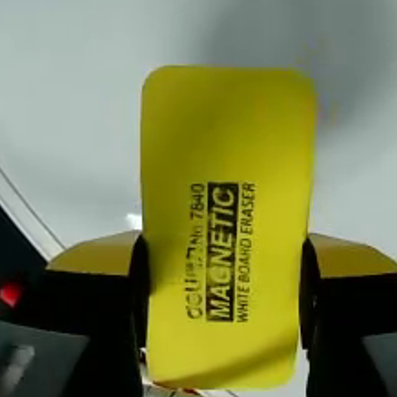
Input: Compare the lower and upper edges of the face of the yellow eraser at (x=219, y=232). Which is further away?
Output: lower
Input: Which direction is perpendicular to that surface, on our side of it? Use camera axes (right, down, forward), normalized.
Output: x=-0.08, y=0.24, z=-0.97
